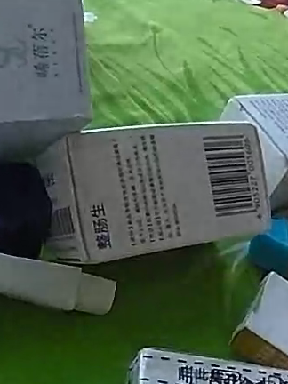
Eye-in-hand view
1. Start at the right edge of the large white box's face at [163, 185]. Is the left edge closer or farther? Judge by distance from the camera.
closer
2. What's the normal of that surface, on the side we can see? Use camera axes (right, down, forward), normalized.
[0.43, -0.12, -0.90]
